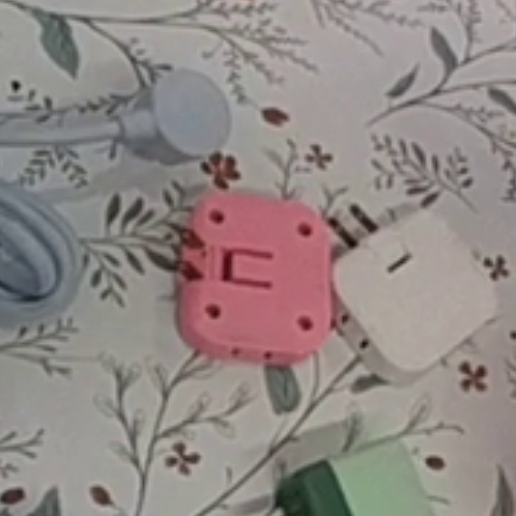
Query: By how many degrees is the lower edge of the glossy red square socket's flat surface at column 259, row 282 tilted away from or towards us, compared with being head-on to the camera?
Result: Towards us by 24°.
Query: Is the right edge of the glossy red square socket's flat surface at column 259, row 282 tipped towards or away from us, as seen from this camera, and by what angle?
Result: Away from us by 17°.
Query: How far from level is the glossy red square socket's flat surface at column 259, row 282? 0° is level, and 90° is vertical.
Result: 1°.
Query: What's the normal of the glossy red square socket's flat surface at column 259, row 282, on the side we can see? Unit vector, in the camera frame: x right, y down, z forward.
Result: [0.27, -0.42, -0.87]
